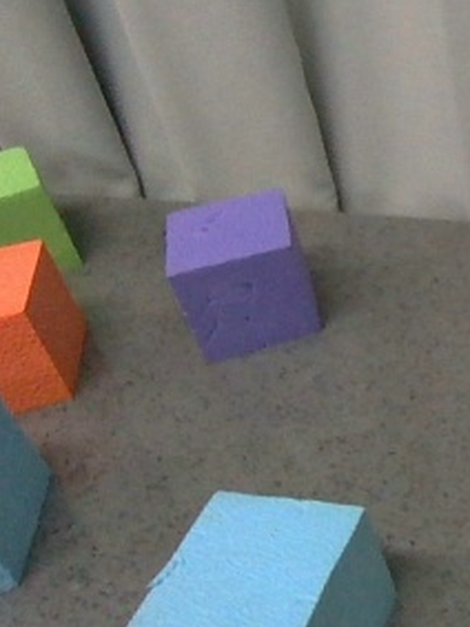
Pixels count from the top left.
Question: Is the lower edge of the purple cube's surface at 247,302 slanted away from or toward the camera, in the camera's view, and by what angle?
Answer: away from the camera by 37 degrees

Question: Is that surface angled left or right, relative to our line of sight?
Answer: right

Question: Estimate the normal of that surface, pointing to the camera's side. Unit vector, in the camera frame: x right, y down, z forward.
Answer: [0.12, 0.61, -0.79]

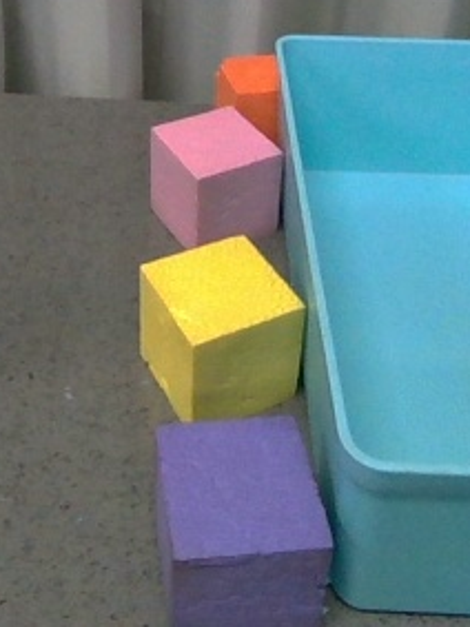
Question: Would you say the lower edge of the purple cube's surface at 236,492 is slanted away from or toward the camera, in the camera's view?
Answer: toward the camera

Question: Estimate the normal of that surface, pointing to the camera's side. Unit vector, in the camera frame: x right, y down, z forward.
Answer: [0.06, -0.72, -0.70]

